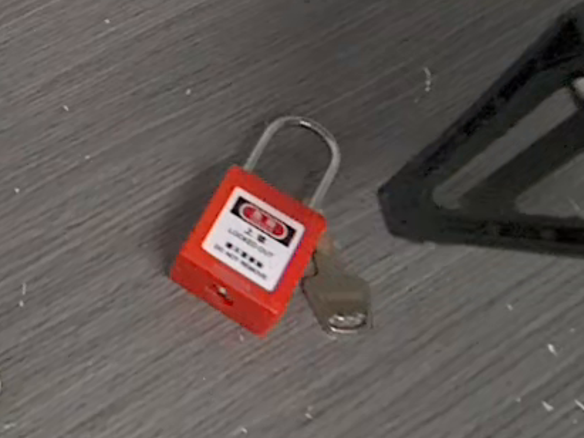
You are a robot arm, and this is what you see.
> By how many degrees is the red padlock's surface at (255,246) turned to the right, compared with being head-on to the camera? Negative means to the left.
19
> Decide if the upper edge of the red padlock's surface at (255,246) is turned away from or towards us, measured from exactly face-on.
away from us
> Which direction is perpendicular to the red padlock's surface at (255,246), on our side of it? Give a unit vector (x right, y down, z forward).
(0.32, -0.48, -0.82)
